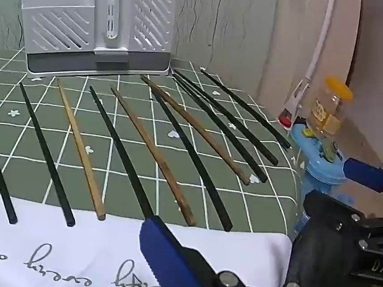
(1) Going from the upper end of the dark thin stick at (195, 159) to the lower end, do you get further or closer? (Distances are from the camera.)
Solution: Closer.
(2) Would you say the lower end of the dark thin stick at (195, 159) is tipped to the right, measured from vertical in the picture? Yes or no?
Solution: Yes.
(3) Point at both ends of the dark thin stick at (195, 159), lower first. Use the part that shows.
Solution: (230, 230) and (153, 90)
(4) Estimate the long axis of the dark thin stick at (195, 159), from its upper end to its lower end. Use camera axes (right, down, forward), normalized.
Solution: (0.40, 0.63, -0.66)
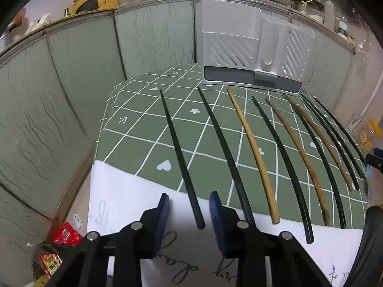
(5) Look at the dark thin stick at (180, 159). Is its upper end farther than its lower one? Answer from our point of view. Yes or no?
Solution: Yes.
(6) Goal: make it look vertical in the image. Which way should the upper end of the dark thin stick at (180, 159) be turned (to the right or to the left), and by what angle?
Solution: Turn it 17° right.
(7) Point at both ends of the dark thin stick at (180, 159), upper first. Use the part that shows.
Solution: (160, 89) and (202, 228)
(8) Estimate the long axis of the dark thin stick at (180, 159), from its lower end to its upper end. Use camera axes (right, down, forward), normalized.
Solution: (-0.27, -0.71, 0.65)
